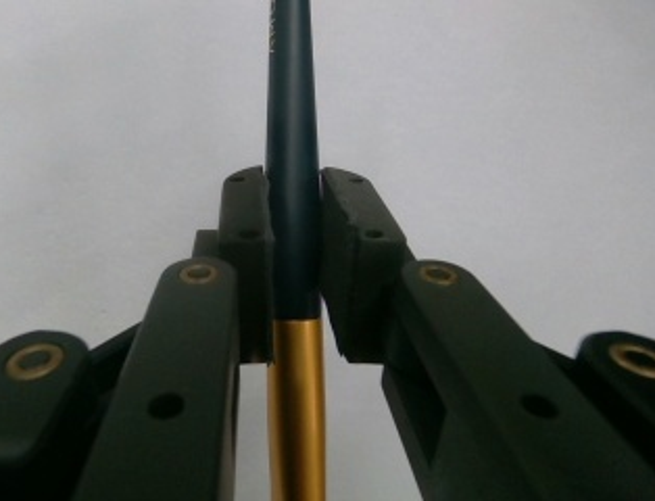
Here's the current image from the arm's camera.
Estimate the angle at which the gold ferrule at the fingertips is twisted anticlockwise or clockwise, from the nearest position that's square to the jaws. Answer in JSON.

{"direction": "anticlockwise", "degrees": 1}

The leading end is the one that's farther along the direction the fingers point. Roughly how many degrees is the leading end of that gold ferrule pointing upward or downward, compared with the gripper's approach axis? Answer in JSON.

{"direction": "up", "degrees": 72}

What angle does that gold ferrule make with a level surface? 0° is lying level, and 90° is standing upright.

12 degrees

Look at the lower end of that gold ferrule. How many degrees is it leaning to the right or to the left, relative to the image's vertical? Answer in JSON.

{"direction": "right", "degrees": 1}

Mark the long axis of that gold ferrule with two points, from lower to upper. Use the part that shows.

(x=299, y=500) and (x=296, y=320)

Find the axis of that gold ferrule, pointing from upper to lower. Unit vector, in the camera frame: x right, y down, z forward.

x=0.02, y=1.00, z=0.00

